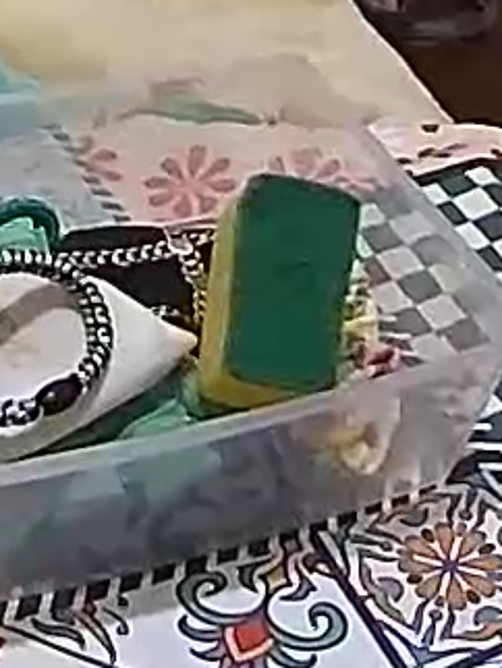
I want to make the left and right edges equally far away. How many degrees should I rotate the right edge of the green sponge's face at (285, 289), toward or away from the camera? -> turn it toward the camera by 25°
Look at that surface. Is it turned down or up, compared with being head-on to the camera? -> up
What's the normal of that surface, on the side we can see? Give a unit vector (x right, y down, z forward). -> x=0.38, y=-0.23, z=-0.89
